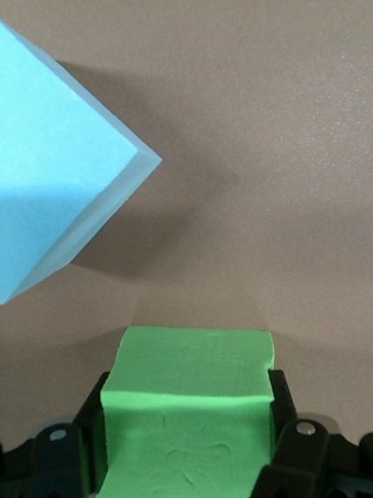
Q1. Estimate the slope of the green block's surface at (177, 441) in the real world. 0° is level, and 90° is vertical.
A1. 7°

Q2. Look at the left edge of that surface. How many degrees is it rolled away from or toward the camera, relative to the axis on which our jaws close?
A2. 2° away

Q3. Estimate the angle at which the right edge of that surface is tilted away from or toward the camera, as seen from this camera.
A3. 7° toward

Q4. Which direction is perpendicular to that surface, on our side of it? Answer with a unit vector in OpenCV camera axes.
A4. (-0.10, 0.06, -0.99)

